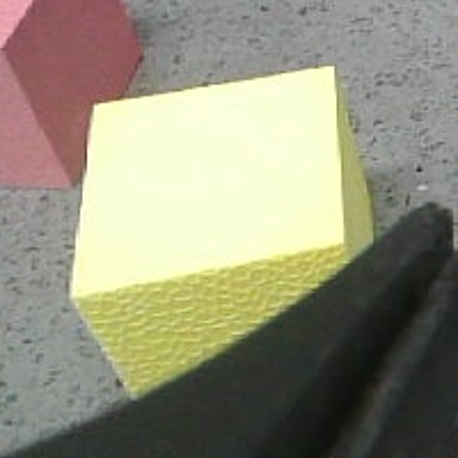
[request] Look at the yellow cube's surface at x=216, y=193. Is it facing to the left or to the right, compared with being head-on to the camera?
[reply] Left.
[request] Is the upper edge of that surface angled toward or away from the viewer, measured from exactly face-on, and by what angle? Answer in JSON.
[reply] {"direction": "away", "degrees": 41}
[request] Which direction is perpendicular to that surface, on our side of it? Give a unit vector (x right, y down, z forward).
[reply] x=-0.26, y=-0.61, z=-0.75
